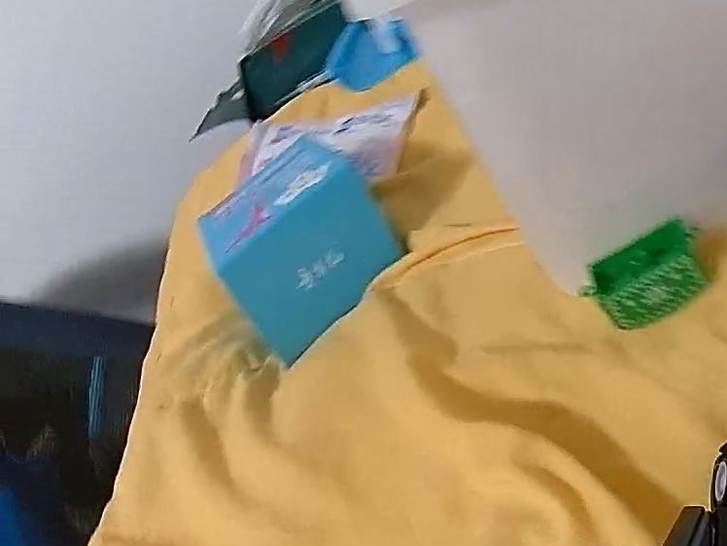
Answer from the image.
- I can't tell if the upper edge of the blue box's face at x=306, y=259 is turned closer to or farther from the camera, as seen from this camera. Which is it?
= Closer to the camera
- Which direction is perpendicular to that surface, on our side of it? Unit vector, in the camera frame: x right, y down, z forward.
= x=0.21, y=0.21, z=-0.95
